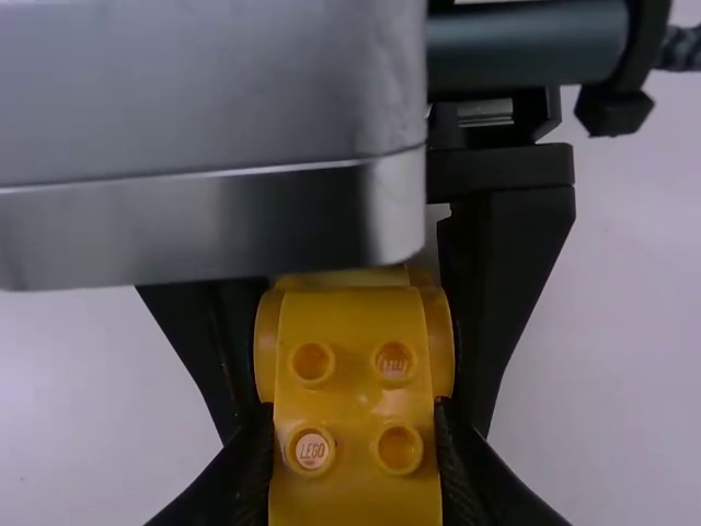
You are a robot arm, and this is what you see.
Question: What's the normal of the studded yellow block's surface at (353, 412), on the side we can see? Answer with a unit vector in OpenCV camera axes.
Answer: x=-0.01, y=-0.36, z=-0.93

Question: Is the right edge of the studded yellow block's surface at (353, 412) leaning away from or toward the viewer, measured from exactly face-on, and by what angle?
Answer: 0 deg.

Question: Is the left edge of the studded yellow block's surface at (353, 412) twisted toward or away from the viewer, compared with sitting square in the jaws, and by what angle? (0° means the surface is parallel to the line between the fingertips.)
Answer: 0 deg.

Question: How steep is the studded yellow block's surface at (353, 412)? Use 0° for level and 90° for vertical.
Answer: 5 deg.

